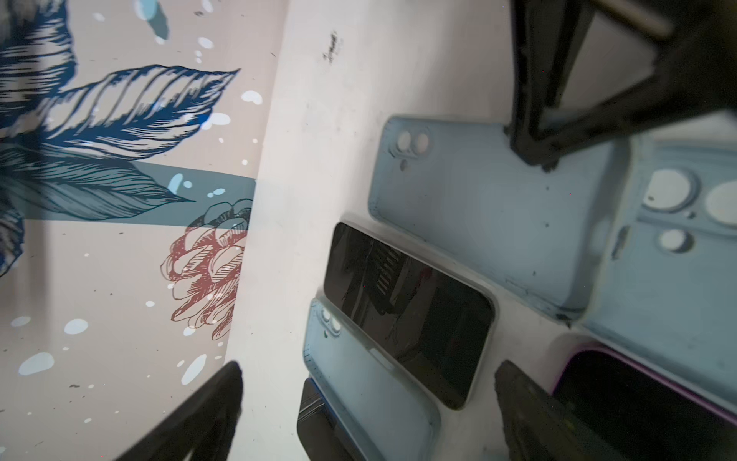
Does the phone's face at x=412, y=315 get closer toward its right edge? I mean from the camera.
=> Yes
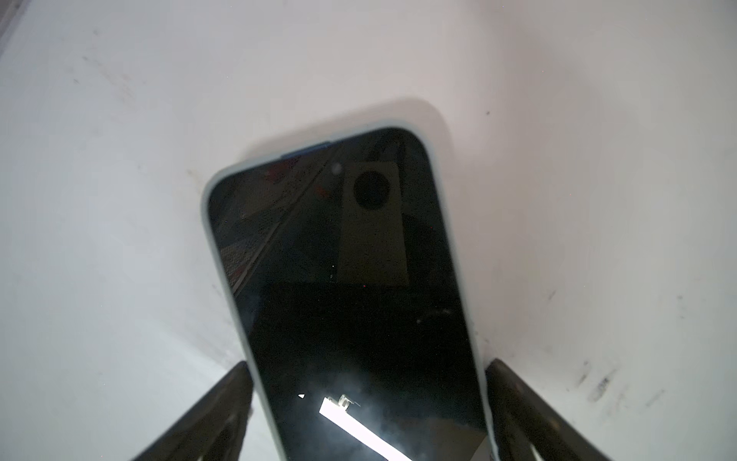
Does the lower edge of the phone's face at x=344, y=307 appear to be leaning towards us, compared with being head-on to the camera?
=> No
